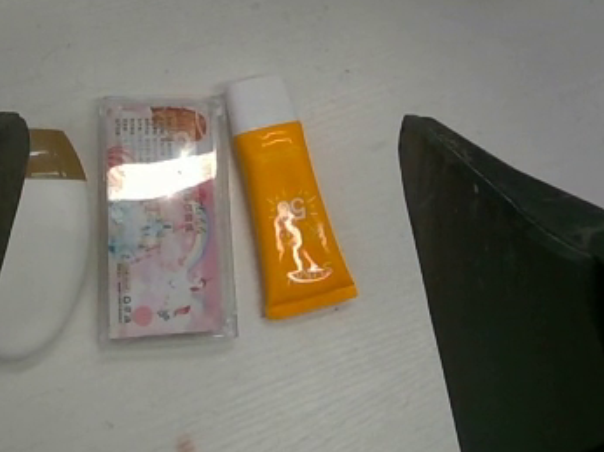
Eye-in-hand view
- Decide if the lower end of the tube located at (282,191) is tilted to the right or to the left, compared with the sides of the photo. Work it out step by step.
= Ends: lower (311,311); upper (254,78)
Result: right
